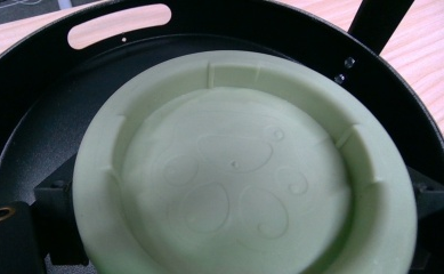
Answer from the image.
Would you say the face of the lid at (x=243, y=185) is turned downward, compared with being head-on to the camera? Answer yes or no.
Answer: No.
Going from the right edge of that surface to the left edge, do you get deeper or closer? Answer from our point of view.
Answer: Closer.
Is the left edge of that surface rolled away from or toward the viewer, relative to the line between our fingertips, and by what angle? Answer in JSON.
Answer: {"direction": "toward", "degrees": 1}
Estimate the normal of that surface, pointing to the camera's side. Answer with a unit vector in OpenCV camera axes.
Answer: x=0.09, y=-0.53, z=-0.85
